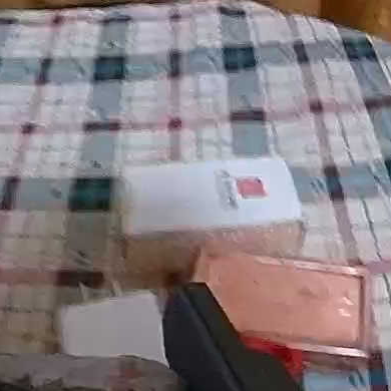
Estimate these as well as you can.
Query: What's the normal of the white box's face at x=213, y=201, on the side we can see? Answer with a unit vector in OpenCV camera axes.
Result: (0.01, -0.68, -0.73)
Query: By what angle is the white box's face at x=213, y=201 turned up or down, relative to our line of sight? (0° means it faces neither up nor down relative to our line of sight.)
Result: 43 deg up
